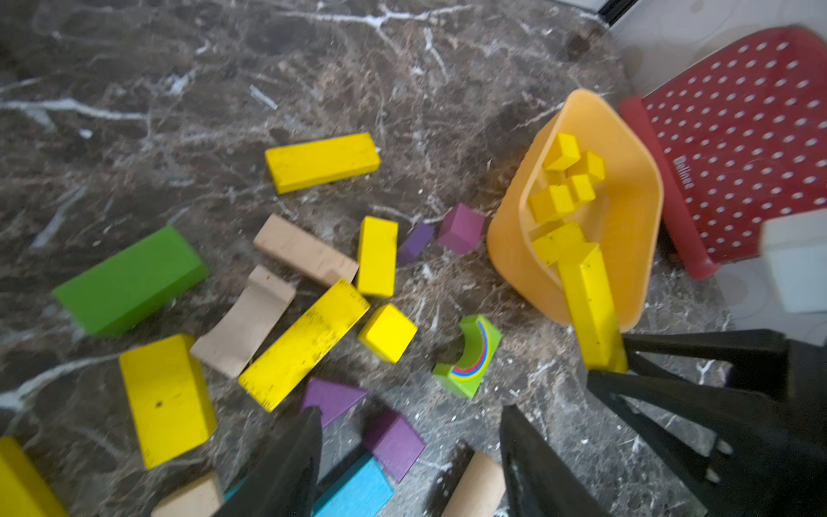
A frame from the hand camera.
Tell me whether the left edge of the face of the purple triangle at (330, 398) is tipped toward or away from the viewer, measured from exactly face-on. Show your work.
Normal (right, down, forward): [0.40, -0.22, -0.89]
Result: toward

